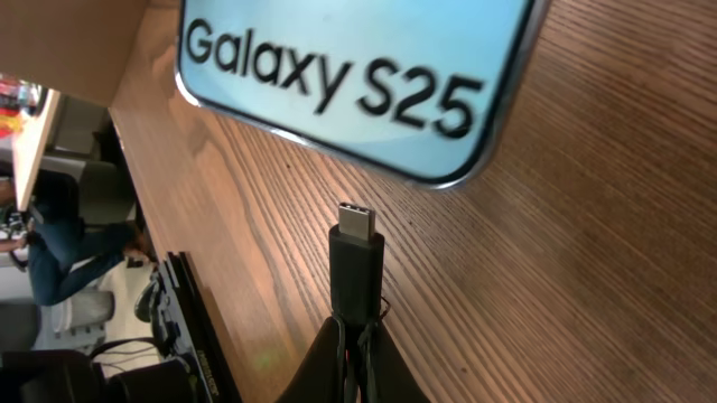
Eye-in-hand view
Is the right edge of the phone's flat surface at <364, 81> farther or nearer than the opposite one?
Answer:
Nearer
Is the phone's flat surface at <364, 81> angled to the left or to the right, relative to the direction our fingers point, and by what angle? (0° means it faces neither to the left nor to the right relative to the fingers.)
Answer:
Left by 32°
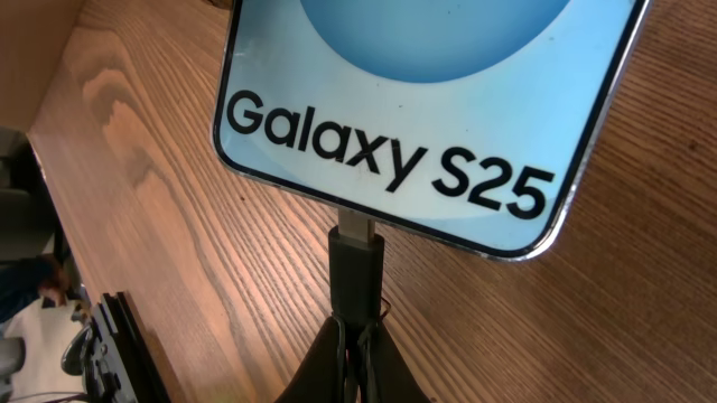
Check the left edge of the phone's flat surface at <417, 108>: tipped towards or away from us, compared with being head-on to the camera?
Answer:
Away
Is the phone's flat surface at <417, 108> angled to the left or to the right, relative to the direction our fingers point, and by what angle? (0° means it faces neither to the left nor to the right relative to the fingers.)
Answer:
Left by 18°
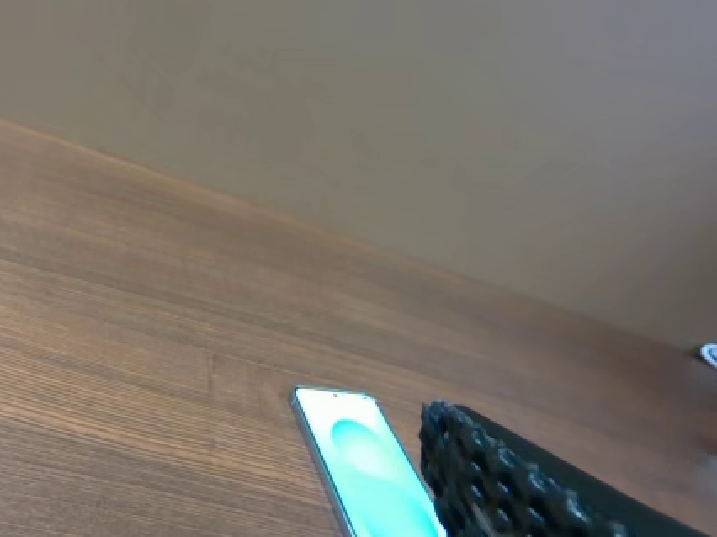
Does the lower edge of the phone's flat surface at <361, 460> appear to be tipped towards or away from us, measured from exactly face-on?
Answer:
Towards
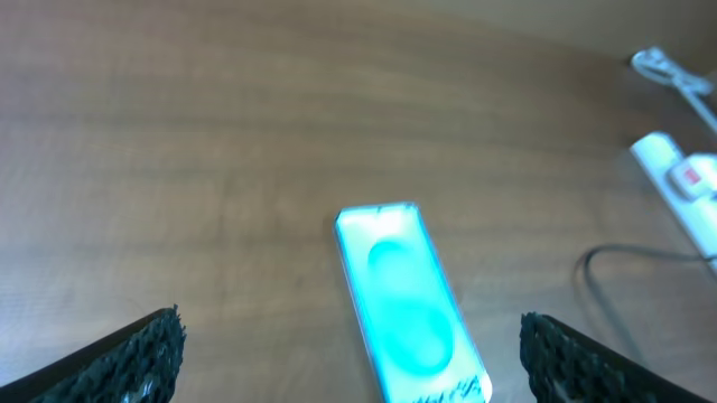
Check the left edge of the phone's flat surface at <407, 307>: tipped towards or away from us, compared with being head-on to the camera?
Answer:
Towards
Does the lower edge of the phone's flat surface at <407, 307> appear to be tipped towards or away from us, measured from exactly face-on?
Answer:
Towards
